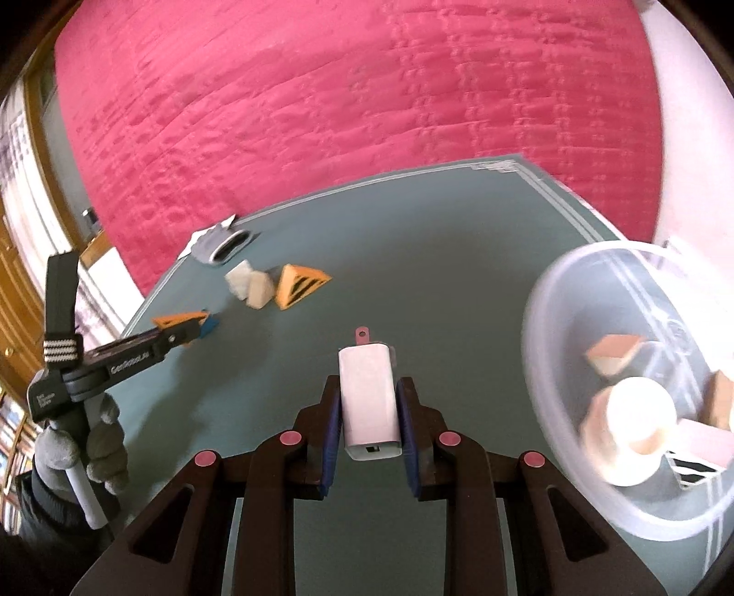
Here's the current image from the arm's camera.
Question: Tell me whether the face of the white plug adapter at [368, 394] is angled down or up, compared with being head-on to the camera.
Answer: Up

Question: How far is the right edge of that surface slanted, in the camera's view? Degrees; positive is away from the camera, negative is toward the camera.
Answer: -15

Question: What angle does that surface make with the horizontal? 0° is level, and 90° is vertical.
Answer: 10 degrees

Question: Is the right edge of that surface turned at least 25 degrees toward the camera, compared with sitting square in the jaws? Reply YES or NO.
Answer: NO

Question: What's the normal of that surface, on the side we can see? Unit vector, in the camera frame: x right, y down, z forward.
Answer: (-0.26, -0.60, -0.76)

